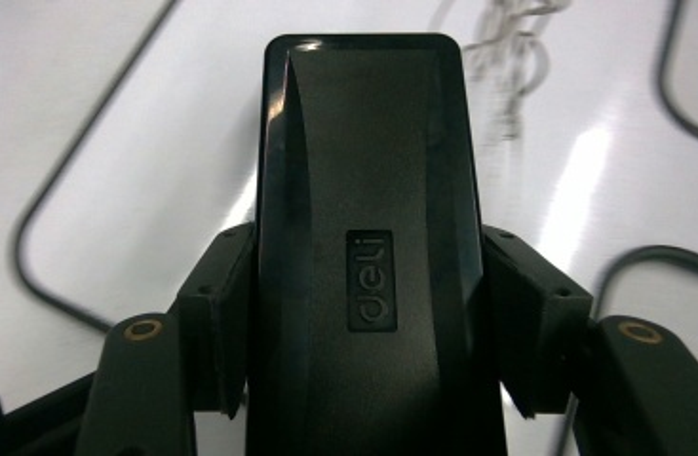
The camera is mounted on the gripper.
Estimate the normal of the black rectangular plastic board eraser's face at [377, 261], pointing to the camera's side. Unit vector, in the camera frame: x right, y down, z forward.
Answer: x=0.06, y=-0.29, z=-0.96
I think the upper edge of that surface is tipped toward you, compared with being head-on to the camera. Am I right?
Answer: no
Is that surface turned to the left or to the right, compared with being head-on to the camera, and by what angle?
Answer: right by 7°
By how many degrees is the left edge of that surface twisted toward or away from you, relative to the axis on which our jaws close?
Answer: 0°
